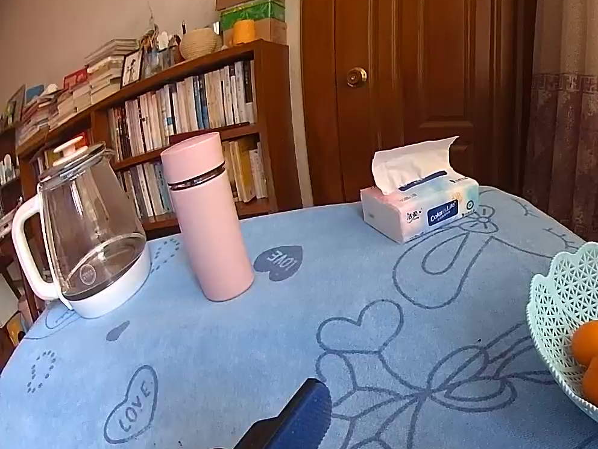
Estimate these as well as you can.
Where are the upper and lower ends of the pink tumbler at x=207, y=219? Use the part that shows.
x=186, y=139 and x=234, y=296

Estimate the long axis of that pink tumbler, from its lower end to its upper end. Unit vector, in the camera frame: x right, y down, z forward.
(-0.22, -0.89, -0.40)

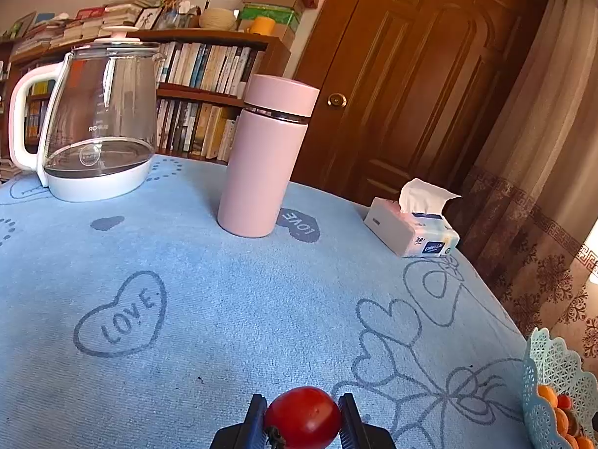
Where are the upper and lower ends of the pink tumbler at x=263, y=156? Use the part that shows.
x=286, y=76 and x=244, y=237

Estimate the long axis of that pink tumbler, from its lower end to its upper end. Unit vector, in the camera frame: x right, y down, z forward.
(0.28, -0.85, -0.44)

